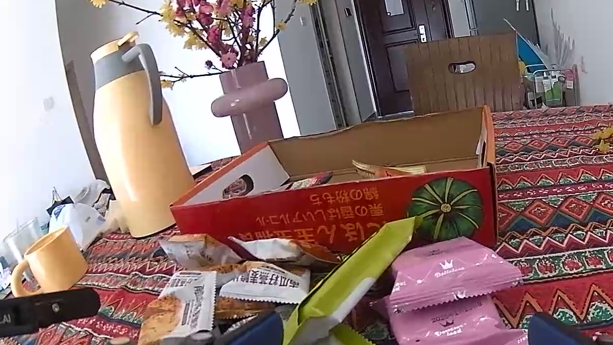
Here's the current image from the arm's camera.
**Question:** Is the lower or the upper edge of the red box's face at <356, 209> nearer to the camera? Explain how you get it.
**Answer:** Normal (right, down, forward): x=-0.39, y=0.41, z=-0.83
Result: the upper edge

